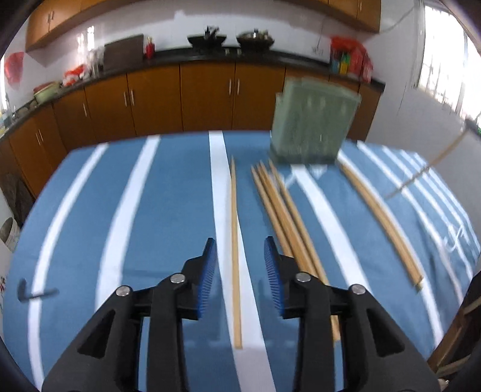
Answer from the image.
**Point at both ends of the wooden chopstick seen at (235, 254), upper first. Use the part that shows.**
(233, 157) and (238, 349)

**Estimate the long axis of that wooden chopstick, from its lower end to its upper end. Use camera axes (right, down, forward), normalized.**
(-0.04, -0.71, 0.70)

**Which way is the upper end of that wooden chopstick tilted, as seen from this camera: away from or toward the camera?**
away

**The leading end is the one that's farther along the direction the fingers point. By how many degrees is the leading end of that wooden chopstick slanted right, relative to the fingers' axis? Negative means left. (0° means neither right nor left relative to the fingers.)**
-2

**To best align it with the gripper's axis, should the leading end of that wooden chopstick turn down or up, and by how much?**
turn it down by 30 deg

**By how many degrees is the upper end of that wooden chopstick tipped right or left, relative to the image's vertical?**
left by 2 deg

